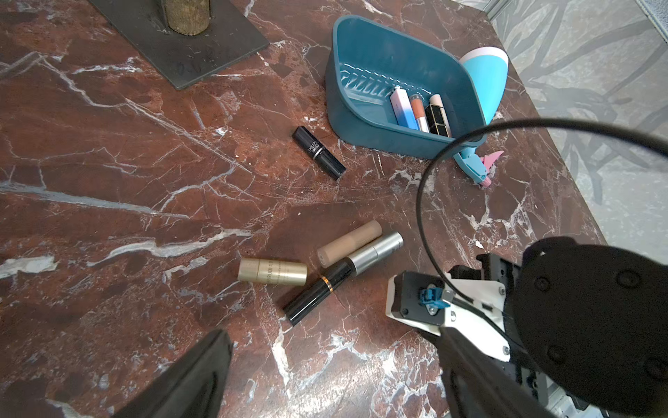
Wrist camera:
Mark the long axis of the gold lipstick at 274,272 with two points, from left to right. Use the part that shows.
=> 238,269 and 307,276
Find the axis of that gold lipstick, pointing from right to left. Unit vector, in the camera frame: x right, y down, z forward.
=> (-0.93, -0.17, -0.32)
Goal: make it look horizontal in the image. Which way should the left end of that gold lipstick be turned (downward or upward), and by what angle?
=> Turn it down by 5 degrees
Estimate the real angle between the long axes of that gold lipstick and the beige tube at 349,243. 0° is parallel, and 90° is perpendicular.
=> 32 degrees
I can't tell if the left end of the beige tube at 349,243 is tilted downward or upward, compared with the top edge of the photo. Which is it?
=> Down
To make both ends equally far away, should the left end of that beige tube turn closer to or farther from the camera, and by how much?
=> Turn it farther from the camera by 30 degrees
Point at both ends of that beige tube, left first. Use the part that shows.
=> 319,260 and 380,225
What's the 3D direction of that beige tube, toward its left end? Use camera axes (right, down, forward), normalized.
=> (-0.80, 0.35, -0.49)
